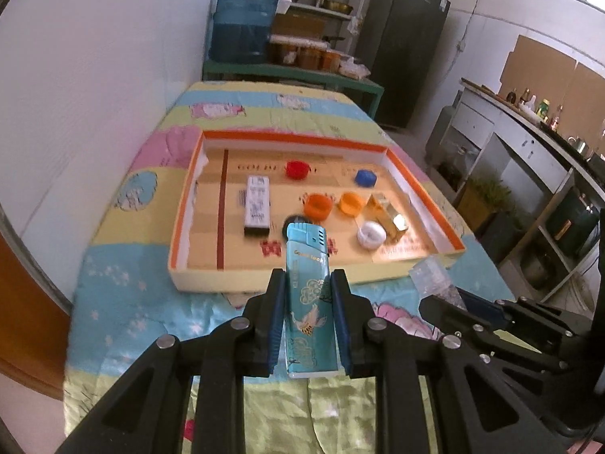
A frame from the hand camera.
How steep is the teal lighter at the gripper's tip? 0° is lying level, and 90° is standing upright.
13 deg
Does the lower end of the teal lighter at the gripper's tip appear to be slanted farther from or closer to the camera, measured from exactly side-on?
closer to the camera
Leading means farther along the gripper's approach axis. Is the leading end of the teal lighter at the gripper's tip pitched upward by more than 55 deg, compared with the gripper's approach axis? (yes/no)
no
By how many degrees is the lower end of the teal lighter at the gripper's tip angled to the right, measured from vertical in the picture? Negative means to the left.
2
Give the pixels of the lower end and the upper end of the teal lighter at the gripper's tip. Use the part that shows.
<312, 377> and <306, 222>
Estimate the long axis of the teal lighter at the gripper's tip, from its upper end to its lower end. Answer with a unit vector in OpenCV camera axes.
[0.02, 0.86, -0.51]
